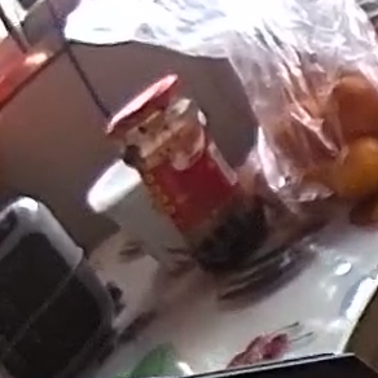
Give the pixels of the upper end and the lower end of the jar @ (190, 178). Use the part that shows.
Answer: (138, 94) and (245, 260)
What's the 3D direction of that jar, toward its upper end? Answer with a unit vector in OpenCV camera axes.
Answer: x=-0.58, y=-0.79, z=-0.23
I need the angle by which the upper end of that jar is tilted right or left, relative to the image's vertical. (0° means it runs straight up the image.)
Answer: 33° left.
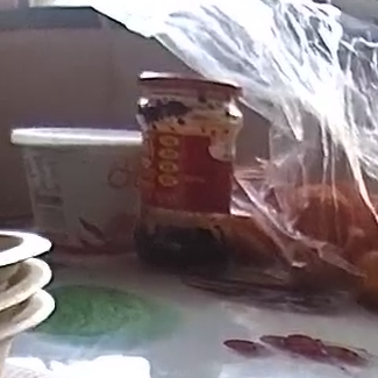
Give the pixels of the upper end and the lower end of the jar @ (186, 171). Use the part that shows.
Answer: (194, 76) and (177, 267)
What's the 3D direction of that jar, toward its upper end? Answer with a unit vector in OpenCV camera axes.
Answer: x=0.12, y=-0.98, z=-0.13
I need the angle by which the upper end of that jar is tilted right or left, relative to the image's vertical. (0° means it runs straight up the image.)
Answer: 5° right.
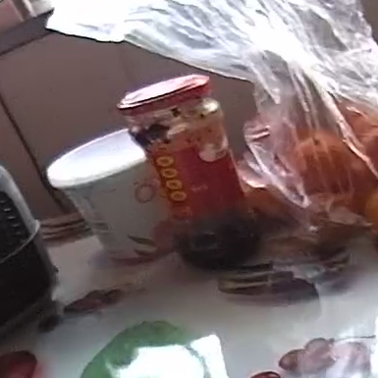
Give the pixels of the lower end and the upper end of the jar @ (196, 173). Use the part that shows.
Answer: (224, 268) and (164, 80)
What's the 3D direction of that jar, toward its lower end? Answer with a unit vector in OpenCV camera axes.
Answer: x=0.27, y=0.91, z=0.32
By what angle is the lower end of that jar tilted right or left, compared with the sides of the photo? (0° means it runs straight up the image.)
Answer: 18° right.
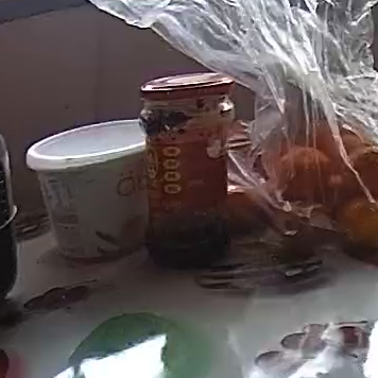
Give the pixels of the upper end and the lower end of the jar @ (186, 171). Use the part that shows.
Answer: (188, 74) and (188, 268)
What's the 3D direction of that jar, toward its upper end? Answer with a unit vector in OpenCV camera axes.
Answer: x=-0.05, y=-0.95, z=-0.30
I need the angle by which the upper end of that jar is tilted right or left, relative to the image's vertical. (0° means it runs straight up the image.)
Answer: 0°.
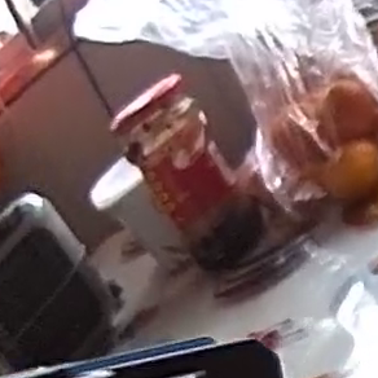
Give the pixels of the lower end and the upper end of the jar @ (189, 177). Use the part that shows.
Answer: (236, 264) and (146, 89)
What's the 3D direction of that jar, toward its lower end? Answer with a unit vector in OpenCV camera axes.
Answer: x=0.50, y=0.83, z=0.23
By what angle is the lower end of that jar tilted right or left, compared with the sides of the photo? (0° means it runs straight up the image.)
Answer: 27° right.
